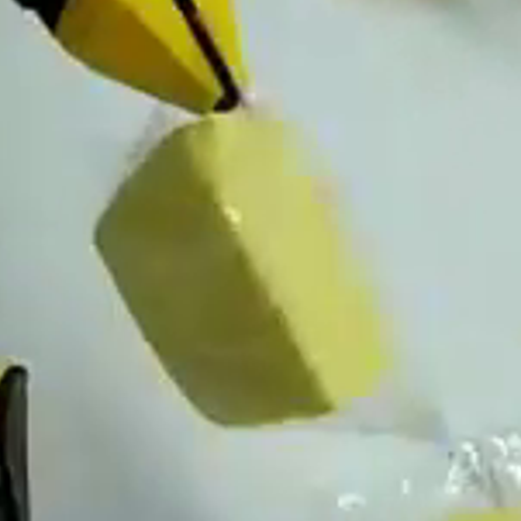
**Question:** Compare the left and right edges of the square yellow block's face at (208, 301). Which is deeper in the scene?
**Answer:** Left

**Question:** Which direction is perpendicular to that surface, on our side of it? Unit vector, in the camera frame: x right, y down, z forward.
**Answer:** (-0.58, 0.33, -0.74)

